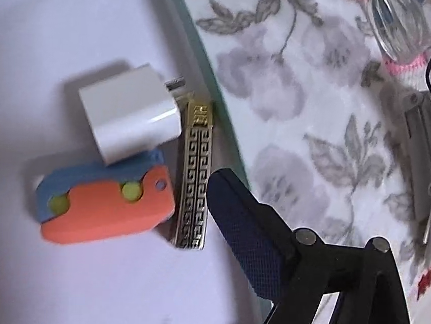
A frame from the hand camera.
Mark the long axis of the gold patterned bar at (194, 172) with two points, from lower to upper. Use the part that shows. (187, 249) and (195, 94)
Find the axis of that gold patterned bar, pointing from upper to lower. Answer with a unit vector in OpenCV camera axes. (-0.01, 0.99, -0.11)
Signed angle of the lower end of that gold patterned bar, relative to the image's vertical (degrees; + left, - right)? 3
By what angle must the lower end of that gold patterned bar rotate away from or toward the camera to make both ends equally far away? turn it 5 degrees away from the camera
